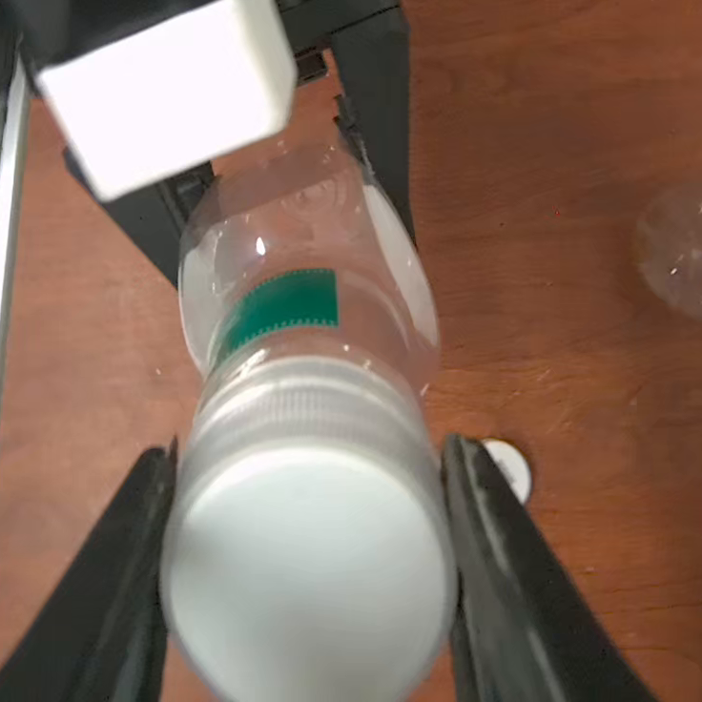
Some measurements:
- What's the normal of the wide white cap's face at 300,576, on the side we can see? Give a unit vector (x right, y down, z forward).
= [0.03, 0.38, -0.92]
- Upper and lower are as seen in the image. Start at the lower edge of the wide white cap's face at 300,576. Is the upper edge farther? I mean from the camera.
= nope
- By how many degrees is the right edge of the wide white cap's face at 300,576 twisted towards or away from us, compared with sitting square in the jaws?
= towards by 1 deg
